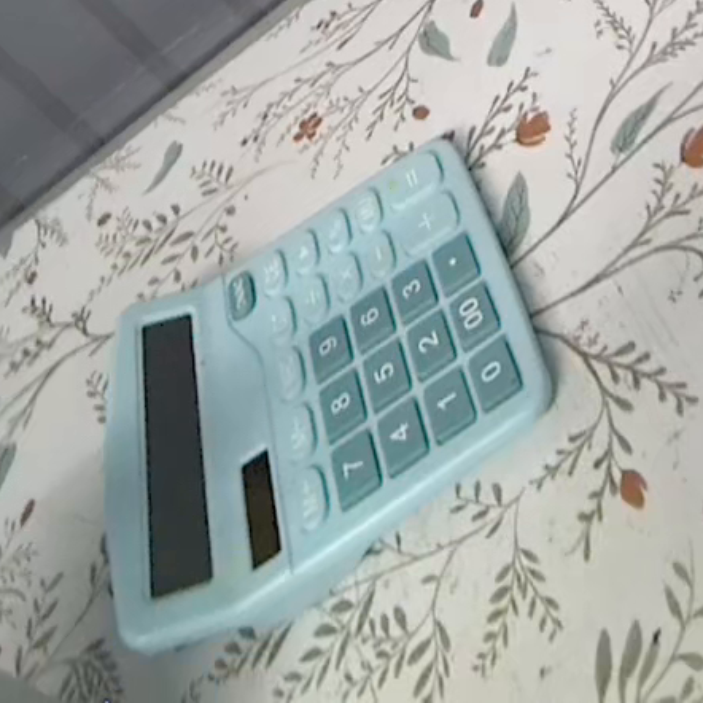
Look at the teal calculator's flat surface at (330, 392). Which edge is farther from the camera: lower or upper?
upper

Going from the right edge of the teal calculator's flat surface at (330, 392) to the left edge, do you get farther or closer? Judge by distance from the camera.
farther

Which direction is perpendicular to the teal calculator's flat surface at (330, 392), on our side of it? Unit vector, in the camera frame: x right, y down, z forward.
(-0.46, -0.50, -0.73)

